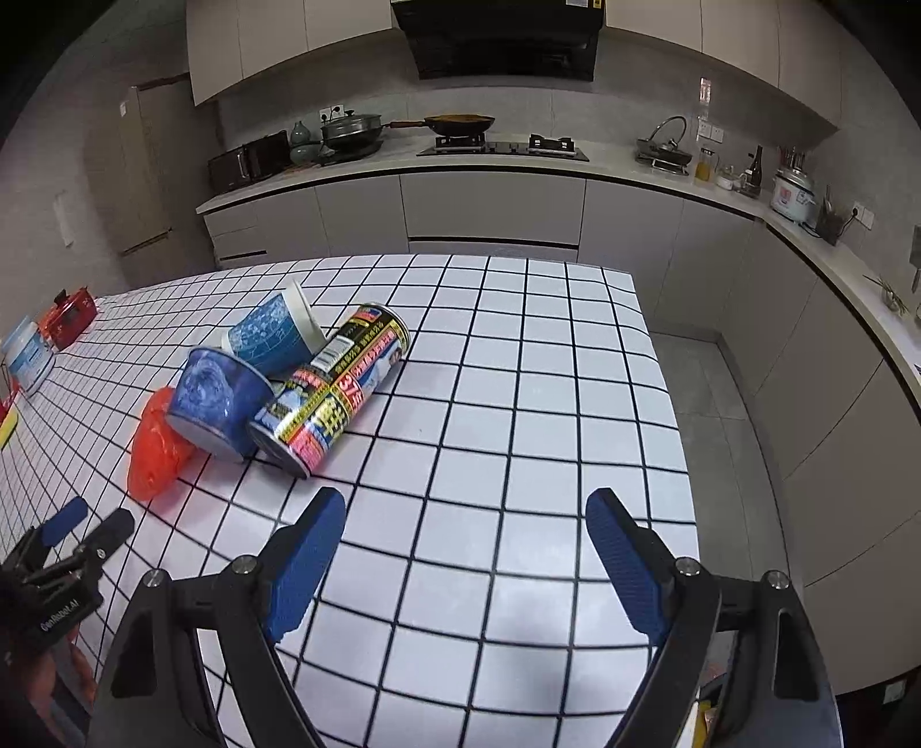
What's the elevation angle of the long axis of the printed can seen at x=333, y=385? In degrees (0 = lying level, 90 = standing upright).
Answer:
2°
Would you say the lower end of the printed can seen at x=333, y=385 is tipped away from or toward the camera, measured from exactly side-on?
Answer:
Toward
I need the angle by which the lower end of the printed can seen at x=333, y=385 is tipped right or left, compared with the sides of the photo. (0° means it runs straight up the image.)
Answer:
39° left
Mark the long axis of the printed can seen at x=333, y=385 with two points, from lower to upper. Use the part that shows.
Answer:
x=275, y=460 and x=395, y=313
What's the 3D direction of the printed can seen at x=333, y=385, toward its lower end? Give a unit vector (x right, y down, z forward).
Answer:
(-0.40, 0.68, -0.62)
